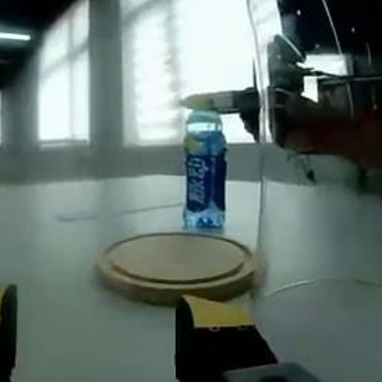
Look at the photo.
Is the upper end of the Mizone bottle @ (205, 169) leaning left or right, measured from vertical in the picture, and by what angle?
0°
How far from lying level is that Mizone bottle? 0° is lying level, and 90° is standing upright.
89°
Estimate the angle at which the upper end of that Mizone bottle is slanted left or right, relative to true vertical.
0°
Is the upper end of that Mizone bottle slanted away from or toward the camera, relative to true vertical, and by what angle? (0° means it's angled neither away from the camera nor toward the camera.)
toward the camera by 1°
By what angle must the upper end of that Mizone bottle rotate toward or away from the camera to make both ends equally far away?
turn it away from the camera by 4°
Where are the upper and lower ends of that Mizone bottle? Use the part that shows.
(203, 110) and (204, 229)
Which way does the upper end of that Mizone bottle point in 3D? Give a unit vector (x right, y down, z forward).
[0.00, -0.99, -0.14]
